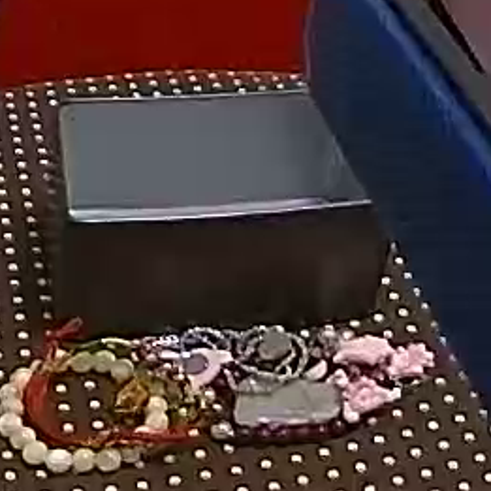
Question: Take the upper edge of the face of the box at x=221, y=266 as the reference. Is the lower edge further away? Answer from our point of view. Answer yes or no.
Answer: Yes

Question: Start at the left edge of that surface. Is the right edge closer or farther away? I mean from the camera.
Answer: Farther away

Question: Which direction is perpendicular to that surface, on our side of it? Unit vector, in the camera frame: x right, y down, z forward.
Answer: (0.18, 0.62, -0.77)

